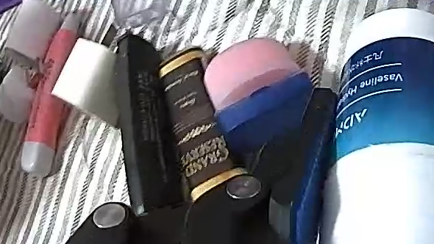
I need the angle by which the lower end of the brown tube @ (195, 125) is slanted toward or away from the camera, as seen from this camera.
32° toward.

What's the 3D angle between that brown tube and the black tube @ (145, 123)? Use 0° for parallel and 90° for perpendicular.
4°.

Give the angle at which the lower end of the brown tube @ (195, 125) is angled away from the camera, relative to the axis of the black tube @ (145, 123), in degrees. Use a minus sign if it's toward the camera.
-3

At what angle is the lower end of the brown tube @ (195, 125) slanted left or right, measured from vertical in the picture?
14° right.

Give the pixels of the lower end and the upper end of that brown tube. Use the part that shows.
(216, 198) and (179, 51)

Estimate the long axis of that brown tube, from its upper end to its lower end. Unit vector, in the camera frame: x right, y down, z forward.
[0.22, 0.83, -0.52]

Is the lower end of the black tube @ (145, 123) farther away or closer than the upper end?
Closer.

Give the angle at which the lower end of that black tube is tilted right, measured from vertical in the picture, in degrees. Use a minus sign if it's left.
8

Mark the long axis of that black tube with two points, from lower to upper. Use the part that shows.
(161, 211) and (137, 33)

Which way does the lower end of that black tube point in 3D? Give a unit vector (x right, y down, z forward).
[0.19, 0.86, -0.48]

